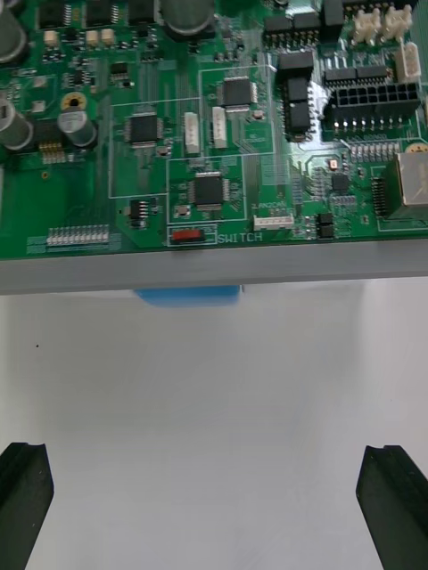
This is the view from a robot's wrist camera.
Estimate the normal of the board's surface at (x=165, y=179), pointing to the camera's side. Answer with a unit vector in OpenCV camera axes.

[-0.07, -0.14, -0.99]

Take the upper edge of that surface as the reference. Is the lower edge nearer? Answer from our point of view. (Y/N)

Y

